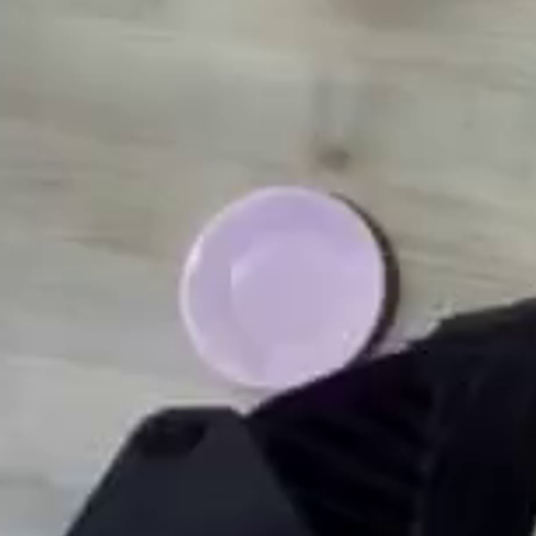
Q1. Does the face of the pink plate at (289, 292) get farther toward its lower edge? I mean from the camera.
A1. no

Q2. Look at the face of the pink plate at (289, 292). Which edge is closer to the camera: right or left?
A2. right

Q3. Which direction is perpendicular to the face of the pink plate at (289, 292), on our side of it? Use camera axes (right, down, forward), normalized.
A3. [-0.51, -0.19, -0.84]

